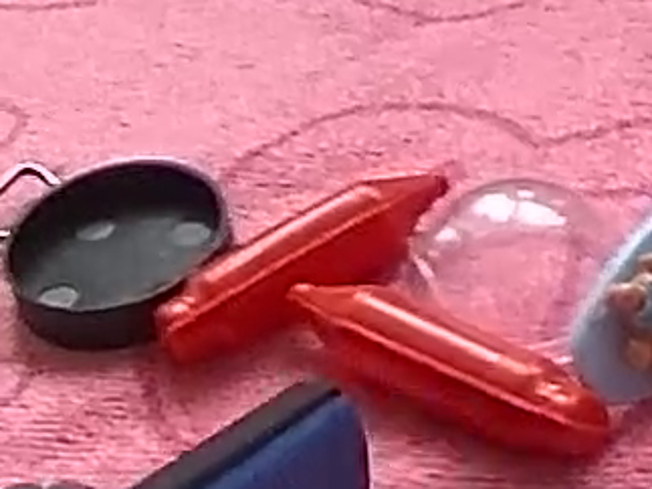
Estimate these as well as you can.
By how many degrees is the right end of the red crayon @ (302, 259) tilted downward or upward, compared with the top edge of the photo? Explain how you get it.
Ends: right (448, 179); left (156, 340)
Result: Upward by 29 deg.
